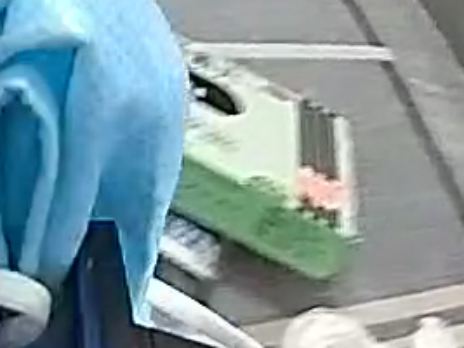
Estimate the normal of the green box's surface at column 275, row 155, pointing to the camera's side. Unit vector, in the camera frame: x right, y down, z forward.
(0.50, -0.70, -0.51)
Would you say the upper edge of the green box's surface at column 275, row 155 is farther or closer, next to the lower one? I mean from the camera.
Farther
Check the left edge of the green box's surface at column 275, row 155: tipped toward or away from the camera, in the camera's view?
Toward the camera
